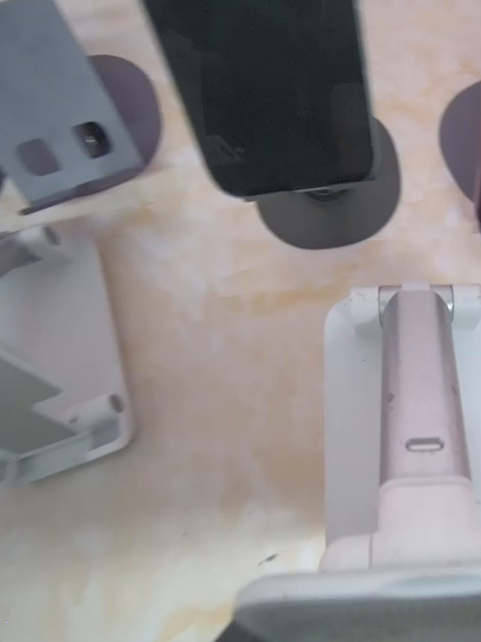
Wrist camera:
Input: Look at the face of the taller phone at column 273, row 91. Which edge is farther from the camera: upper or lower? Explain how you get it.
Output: Normal (right, down, forward): (-0.20, 0.61, -0.76)
Result: The lower edge.
